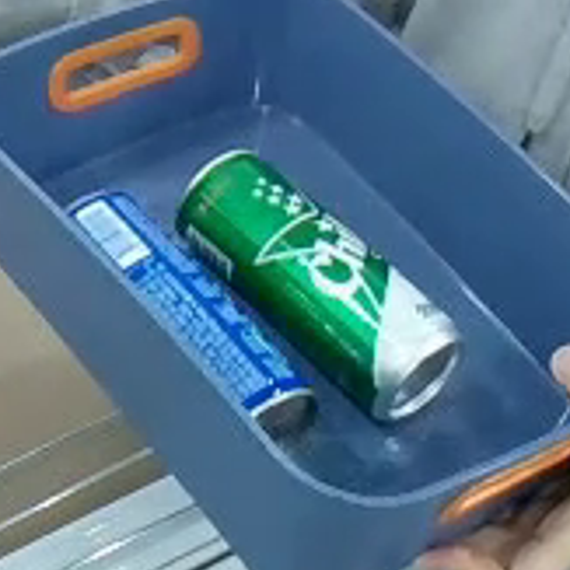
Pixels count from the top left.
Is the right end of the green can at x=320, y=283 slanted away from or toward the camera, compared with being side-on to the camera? Toward the camera.
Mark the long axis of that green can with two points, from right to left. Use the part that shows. x=442, y=390 and x=194, y=181
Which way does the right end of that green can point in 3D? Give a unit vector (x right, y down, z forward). [0.70, 0.62, -0.35]
